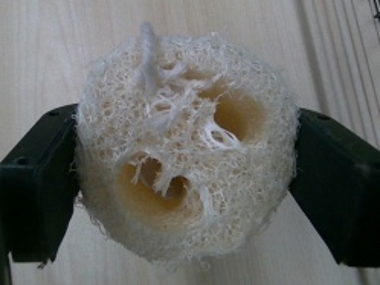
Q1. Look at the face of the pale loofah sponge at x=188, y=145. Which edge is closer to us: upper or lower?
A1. upper

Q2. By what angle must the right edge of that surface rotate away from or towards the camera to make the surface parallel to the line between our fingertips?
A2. turn it away from the camera by 1 degree

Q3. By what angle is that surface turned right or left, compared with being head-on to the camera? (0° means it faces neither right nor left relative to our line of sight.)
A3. right by 6 degrees

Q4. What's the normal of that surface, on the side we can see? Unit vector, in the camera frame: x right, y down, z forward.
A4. (0.10, 0.19, -0.98)

